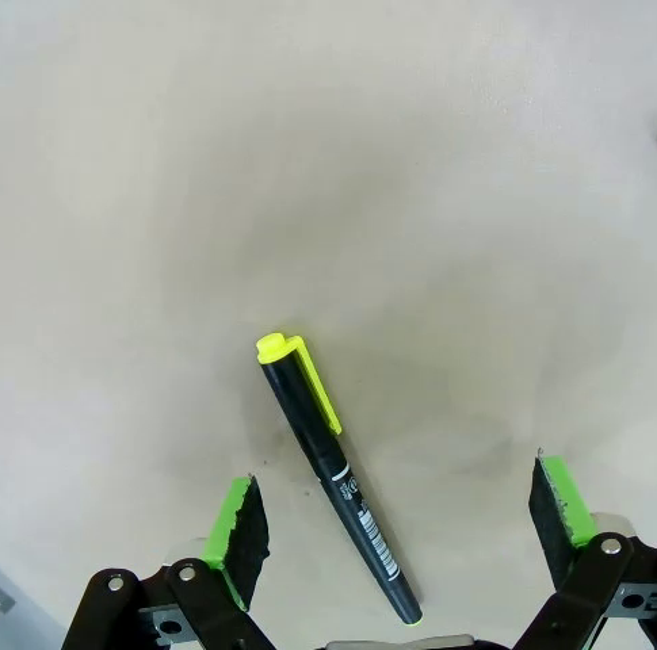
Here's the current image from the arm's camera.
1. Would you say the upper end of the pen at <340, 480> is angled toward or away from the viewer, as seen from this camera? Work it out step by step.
Ends: upper <272, 333>; lower <412, 625>
Axis, lower to upper (right, down, forward): x=-0.36, y=-0.89, z=-0.27
Result: toward
